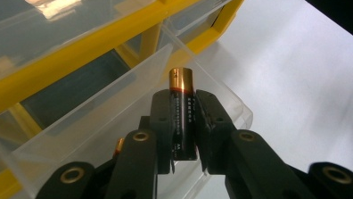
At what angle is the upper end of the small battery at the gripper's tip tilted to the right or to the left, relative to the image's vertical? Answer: 3 deg left
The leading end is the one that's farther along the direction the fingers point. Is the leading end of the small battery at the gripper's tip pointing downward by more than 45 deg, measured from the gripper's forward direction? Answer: No
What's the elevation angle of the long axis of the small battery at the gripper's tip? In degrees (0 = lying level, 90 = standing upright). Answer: 13 deg
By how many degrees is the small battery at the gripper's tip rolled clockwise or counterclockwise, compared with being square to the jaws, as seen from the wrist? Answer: 2 deg CCW
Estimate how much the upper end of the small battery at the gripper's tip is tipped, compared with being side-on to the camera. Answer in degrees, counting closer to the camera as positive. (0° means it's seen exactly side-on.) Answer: -4
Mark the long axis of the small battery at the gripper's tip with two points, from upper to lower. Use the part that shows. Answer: (x=180, y=67) and (x=185, y=160)
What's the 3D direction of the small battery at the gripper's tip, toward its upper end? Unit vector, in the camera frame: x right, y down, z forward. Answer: (-0.05, -0.99, 0.14)
